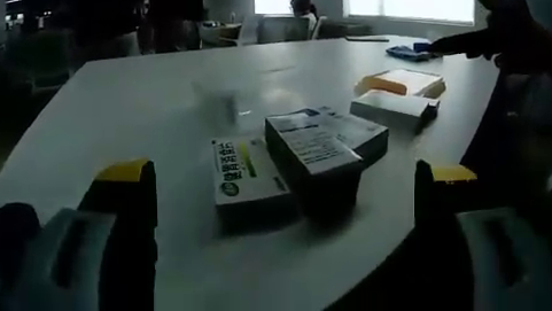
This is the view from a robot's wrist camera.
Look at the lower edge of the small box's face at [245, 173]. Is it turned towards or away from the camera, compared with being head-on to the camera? towards
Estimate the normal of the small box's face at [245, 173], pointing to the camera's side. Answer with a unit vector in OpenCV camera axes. x=-0.02, y=-0.84, z=-0.54
